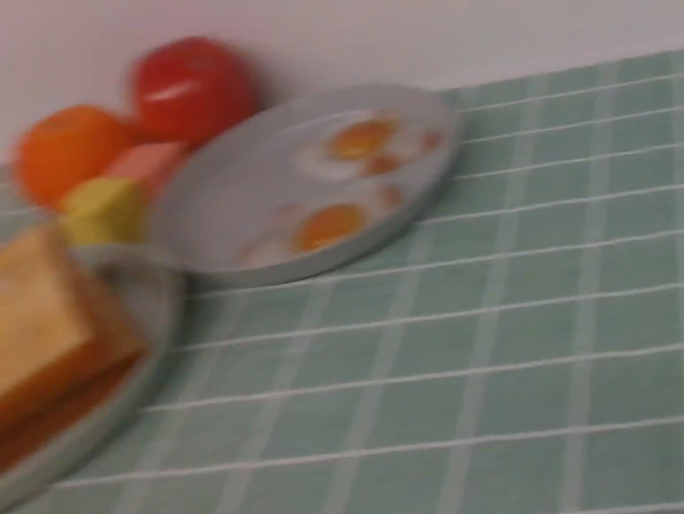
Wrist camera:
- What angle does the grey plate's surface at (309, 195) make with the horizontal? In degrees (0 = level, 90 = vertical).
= 1°.
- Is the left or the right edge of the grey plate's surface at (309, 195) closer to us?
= Right.
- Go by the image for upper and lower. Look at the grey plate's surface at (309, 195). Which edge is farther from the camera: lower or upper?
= Upper.
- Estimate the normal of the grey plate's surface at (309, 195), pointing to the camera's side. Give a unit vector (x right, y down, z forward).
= x=-0.39, y=-0.74, z=-0.54
